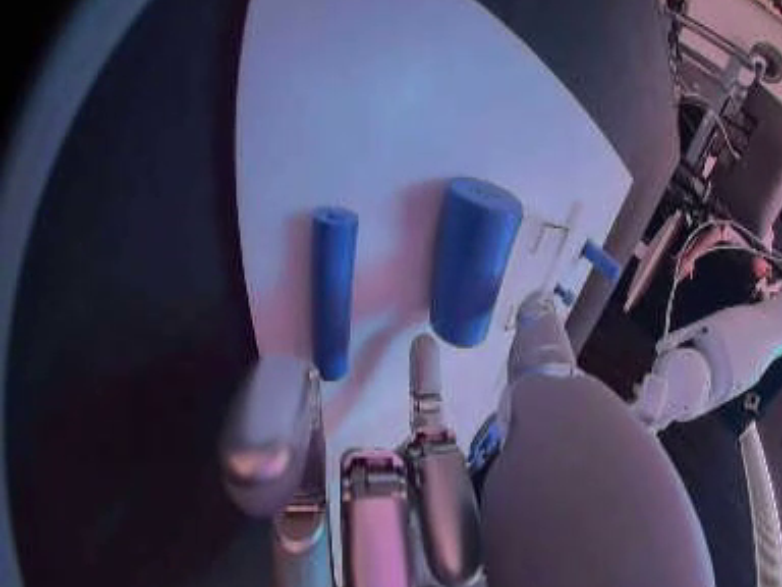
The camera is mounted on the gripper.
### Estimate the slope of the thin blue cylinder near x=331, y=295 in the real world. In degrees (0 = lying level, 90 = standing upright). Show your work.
Ends: lower x=332, y=380; upper x=336, y=208
Axis, upper to lower (right, down, forward): (-0.14, 0.89, 0.43)
Up: (0.56, 0.46, -0.69)
Result: 2 deg

